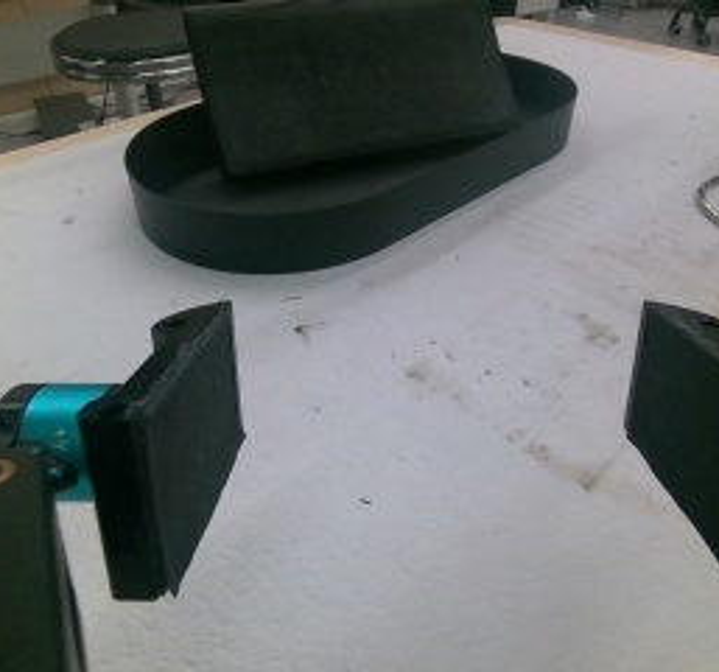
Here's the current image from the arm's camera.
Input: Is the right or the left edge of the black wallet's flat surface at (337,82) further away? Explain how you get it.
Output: Normal (right, down, forward): (0.28, -0.04, -0.96)
Result: right
